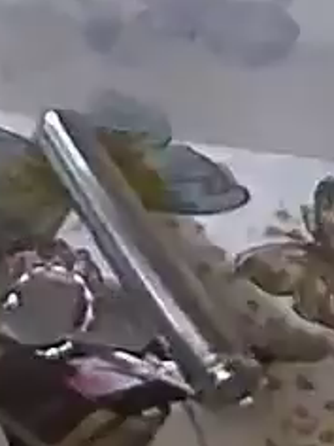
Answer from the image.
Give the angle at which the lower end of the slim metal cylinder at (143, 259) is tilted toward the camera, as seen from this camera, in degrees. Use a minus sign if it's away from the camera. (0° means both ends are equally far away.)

39

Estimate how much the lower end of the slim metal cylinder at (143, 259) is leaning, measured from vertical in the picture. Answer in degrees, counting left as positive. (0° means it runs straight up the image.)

-34

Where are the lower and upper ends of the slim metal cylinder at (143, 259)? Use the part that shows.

(243, 402) and (48, 111)

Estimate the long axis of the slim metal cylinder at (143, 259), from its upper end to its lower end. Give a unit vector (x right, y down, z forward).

(0.43, 0.65, -0.62)

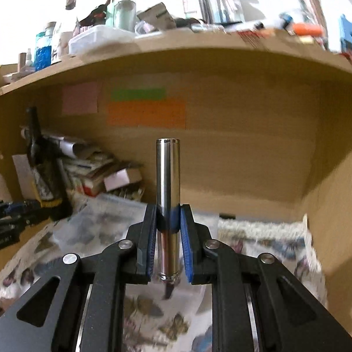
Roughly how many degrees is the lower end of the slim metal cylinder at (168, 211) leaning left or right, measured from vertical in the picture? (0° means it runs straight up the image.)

0°

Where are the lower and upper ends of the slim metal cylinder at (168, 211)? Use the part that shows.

(169, 283) and (168, 138)

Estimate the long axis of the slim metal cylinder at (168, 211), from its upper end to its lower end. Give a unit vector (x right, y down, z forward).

(0.01, 1.00, 0.04)

